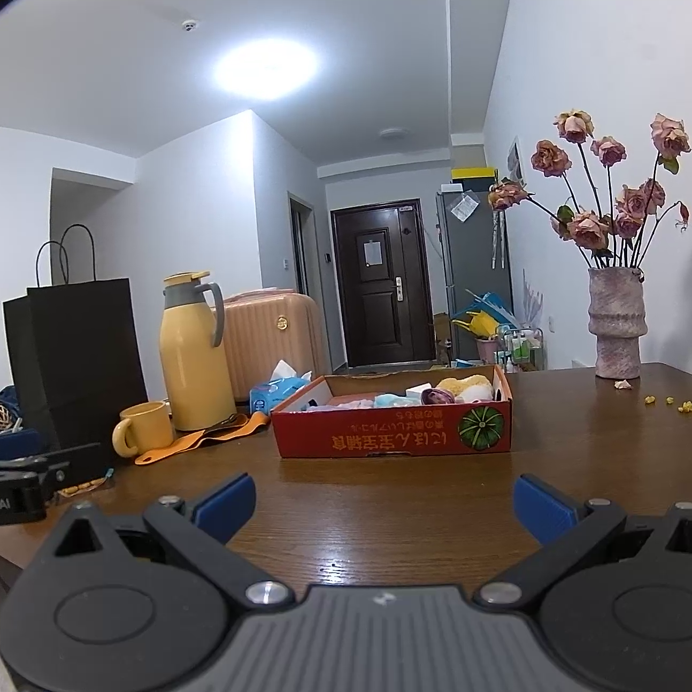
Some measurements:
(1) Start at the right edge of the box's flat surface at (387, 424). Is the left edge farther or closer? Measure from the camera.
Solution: Farther.
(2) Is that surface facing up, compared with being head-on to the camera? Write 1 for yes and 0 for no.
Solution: 0
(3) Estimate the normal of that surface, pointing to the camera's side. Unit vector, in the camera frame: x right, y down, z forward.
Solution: (-0.27, 0.20, -0.94)
